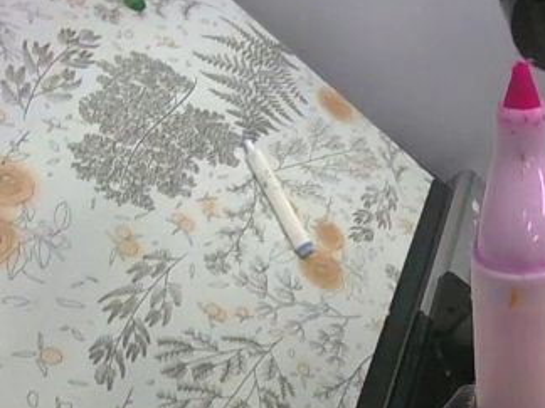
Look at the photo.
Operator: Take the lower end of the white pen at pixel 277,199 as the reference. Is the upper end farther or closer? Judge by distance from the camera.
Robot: farther
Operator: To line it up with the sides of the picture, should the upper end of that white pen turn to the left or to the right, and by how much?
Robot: turn it right by 28 degrees
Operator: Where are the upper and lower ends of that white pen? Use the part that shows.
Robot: 244,139 and 308,257
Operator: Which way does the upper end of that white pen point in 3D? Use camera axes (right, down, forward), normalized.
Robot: [-0.40, -0.82, 0.41]
